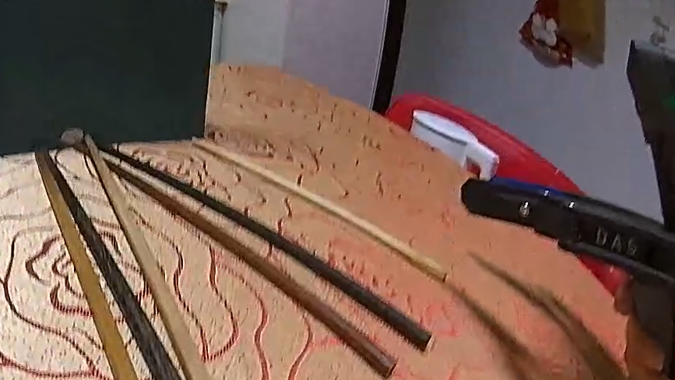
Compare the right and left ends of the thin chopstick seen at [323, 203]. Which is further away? The left end.
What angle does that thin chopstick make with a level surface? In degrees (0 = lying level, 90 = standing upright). 1 degree.
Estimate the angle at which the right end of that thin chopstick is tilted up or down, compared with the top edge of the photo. Down by 28 degrees.
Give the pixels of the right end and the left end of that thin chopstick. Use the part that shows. [445, 277] and [193, 141]
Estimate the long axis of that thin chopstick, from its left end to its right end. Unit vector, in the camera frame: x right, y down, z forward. [0.86, 0.40, -0.32]
